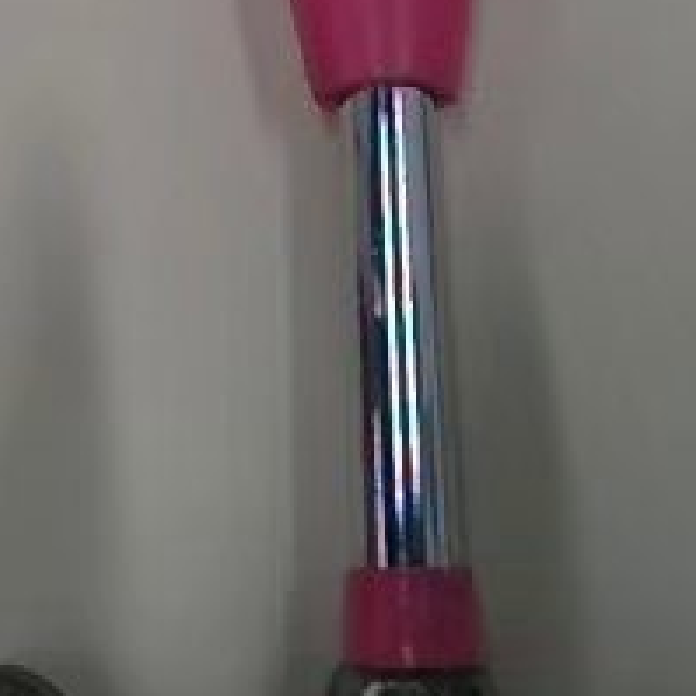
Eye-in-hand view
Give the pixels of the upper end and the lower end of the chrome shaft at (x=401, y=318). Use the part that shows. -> (x=389, y=88) and (x=414, y=567)
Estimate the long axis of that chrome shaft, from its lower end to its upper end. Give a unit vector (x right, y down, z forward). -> [-0.04, -1.00, 0.08]
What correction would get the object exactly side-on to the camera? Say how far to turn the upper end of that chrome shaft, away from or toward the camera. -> turn it toward the camera by 6°
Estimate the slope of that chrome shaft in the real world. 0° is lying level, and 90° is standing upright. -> 4°
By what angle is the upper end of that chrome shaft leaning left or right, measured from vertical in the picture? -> left by 3°
